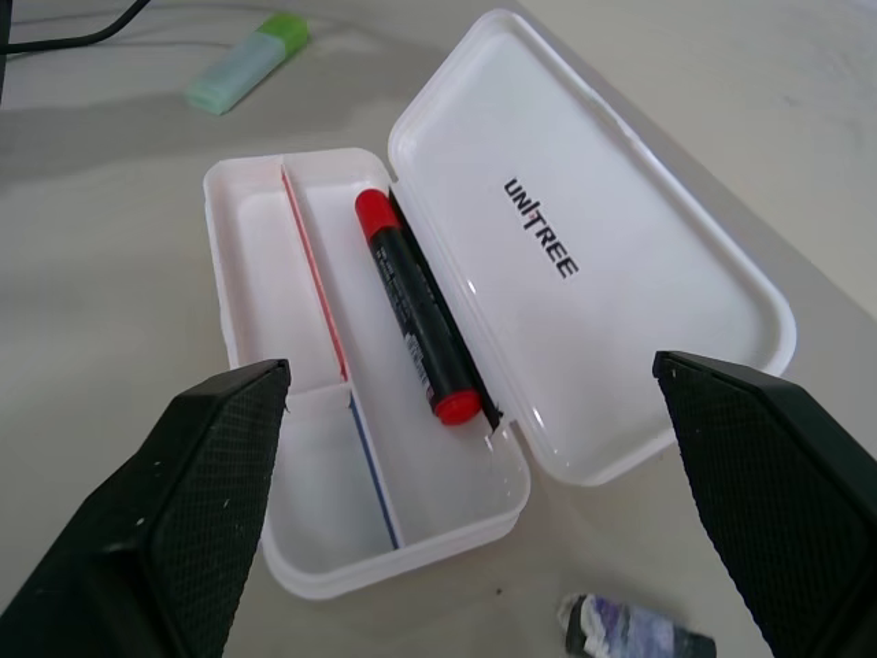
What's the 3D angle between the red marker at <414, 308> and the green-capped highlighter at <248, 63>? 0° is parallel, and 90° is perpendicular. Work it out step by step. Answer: Ends: upper <363, 191>; lower <463, 422>
Axis, lower to upper (right, down, forward): x=-0.34, y=-0.75, z=0.57
Other ends: right <302, 17>; left <195, 109>
Other axis, left to right: x=0.36, y=-0.75, z=0.55
Result: 41°
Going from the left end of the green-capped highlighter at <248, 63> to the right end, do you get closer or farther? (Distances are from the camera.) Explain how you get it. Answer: Ends: right <302, 17>; left <195, 109>
Axis, left to right (right, down, forward): x=0.36, y=-0.75, z=0.55
Result: farther
